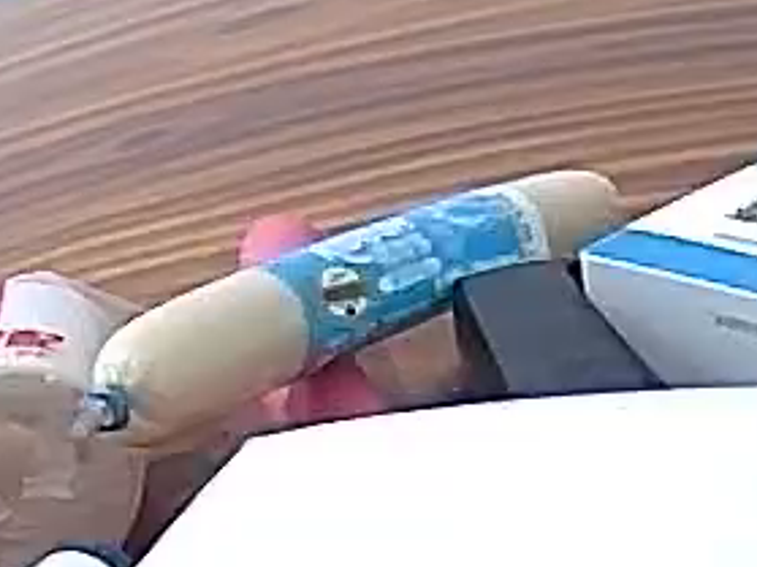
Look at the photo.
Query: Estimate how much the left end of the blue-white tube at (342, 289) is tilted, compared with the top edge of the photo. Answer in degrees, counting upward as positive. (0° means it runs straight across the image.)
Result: -24
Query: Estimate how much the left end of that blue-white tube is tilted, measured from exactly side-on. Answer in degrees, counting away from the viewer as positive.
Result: -51
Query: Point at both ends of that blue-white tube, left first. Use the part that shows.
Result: (80, 419) and (614, 179)
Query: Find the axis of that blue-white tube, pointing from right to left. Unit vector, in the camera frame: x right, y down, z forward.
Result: x=-0.59, y=0.25, z=-0.77
